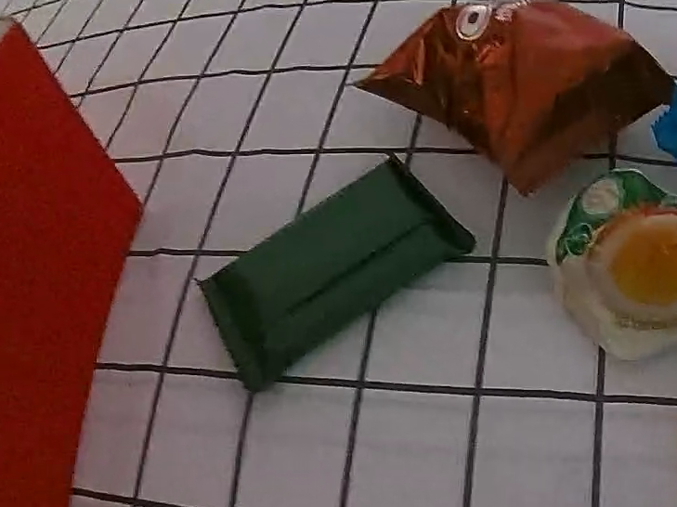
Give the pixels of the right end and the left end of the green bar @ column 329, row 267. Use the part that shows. column 444, row 190 and column 218, row 350
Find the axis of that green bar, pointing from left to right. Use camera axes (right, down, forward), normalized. (0.83, -0.55, 0.05)
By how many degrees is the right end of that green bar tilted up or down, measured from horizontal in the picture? Up by 35°
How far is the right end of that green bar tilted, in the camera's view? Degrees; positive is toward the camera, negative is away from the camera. -2
